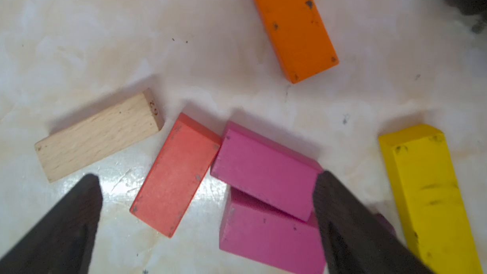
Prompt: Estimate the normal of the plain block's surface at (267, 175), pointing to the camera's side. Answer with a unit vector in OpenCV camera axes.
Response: x=0.05, y=0.37, z=-0.93

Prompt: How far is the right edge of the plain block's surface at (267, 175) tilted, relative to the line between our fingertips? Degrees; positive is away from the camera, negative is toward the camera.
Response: -5

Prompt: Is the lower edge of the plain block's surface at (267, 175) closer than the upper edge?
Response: No.

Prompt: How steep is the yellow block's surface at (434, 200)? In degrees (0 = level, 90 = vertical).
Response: 1 degree.

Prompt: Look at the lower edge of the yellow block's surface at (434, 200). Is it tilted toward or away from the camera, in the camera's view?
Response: Away from the camera.

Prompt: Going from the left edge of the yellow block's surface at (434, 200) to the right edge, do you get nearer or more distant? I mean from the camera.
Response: More distant.

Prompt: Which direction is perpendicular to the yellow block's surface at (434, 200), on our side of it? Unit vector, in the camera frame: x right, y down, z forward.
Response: x=0.08, y=0.33, z=-0.94

